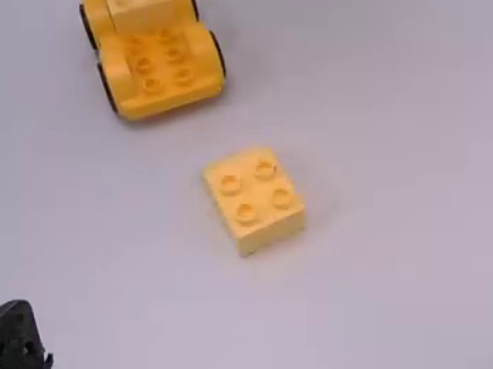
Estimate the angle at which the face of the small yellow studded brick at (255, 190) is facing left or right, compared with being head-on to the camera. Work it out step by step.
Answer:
Normal (right, down, forward): (0.02, -0.47, -0.88)
Result: 2 degrees right
